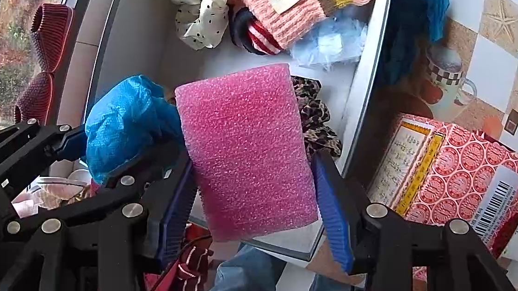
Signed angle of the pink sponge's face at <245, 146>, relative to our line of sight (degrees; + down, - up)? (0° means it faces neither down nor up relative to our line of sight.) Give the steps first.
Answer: Normal (right, down, forward): (-0.05, 0.20, -0.98)
Result: 12
